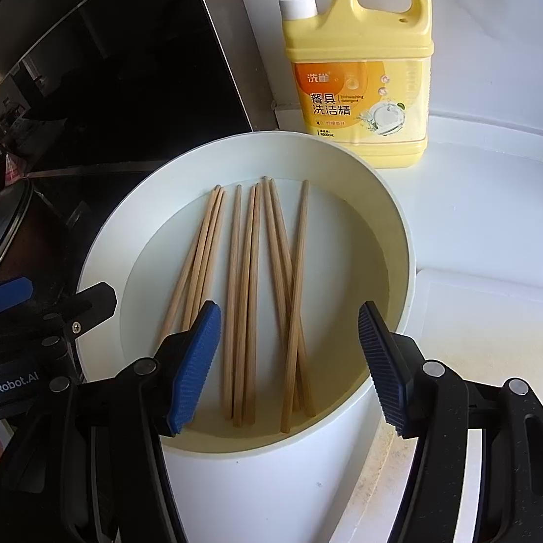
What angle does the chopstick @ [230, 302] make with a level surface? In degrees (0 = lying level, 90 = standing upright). 1°
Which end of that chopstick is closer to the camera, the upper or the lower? The lower end
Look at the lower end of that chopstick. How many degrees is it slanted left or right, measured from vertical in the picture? 3° left
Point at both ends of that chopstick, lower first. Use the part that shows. [227, 418] and [240, 184]
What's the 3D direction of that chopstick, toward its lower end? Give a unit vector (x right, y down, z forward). x=0.01, y=0.87, z=-0.49
